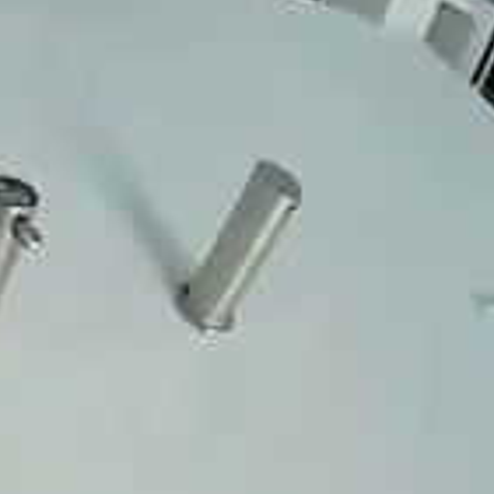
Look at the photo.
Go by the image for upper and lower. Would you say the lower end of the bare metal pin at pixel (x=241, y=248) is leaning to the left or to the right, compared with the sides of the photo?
left

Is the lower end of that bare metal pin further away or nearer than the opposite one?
further away

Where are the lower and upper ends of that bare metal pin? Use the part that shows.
(x=194, y=325) and (x=284, y=170)

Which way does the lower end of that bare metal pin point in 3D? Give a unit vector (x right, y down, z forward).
(-0.50, 0.74, 0.45)

